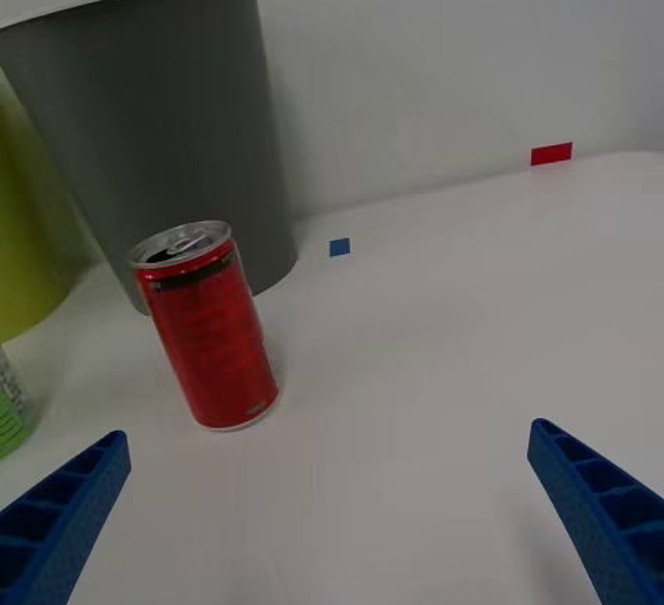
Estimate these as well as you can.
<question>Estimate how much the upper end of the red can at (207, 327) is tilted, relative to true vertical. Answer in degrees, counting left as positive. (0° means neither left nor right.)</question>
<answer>0</answer>
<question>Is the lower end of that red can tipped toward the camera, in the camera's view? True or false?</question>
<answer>False</answer>
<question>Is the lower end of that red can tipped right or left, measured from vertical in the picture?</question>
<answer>Right</answer>
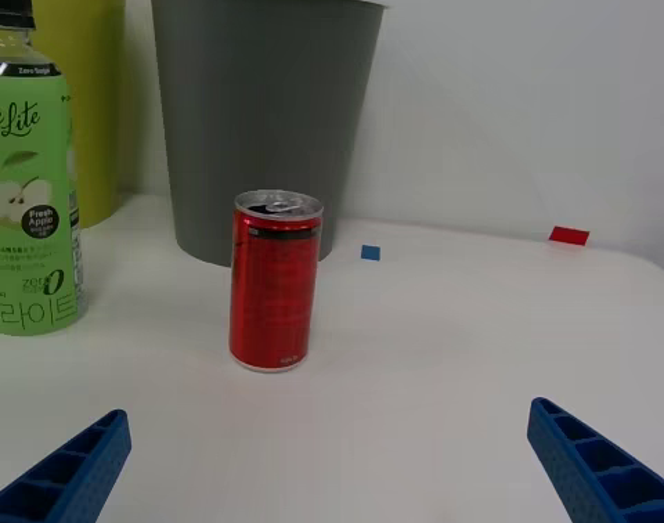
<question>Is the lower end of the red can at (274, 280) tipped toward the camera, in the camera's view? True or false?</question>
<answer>False</answer>
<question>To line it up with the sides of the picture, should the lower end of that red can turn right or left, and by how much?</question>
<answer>Turn it right by 4°</answer>
